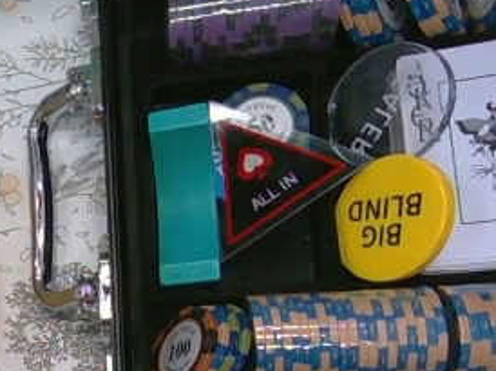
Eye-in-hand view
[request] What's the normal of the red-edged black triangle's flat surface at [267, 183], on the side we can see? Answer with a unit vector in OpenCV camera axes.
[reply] x=-0.02, y=-0.18, z=-0.98
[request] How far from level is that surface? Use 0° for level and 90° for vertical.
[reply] 12 deg
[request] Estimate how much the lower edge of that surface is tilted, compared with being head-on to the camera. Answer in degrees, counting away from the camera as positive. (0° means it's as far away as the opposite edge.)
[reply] -10
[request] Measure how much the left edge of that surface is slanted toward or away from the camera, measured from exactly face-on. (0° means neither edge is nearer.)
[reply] 0 deg
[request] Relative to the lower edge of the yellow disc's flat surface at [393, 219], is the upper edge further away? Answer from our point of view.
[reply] Yes
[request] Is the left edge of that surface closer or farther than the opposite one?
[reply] Farther
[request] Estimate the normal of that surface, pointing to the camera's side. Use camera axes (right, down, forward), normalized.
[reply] x=-0.67, y=-0.16, z=-0.72
